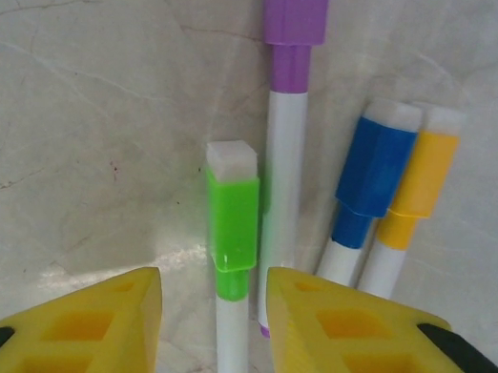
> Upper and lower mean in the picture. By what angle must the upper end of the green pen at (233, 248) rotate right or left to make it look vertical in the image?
0 degrees.
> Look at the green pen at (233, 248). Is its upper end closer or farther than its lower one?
Closer.
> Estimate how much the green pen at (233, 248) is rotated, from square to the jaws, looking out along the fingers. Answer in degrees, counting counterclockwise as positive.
1
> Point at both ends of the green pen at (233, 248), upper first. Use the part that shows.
(234, 140) and (232, 372)
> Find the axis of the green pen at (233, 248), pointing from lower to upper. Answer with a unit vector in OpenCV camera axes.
[0.03, -0.87, -0.49]
